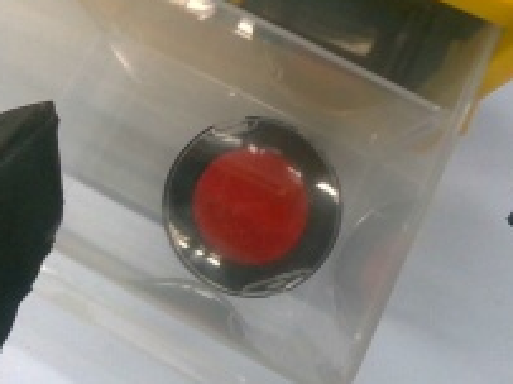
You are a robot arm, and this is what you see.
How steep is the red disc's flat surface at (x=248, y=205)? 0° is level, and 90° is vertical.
3 deg.

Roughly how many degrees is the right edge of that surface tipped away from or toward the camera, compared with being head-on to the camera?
Away by 2 deg.

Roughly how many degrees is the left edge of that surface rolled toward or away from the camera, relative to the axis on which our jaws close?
0 deg.

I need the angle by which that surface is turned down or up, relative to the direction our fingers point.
Up by 36 deg.

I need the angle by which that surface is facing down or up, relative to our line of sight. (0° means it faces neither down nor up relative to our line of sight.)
Up by 8 deg.

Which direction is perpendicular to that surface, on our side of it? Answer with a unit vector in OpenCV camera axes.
[0.04, -0.16, -0.99]

